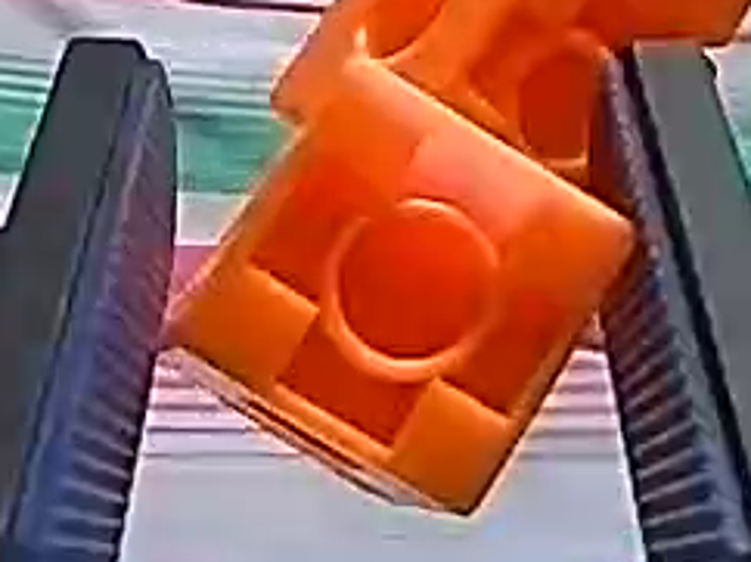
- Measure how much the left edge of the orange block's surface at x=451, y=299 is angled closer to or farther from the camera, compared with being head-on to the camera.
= closer by 3 degrees
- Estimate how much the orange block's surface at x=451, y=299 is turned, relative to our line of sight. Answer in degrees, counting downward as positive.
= 7
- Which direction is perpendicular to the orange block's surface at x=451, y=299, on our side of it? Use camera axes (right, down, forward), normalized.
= (0.01, 0.11, -0.99)
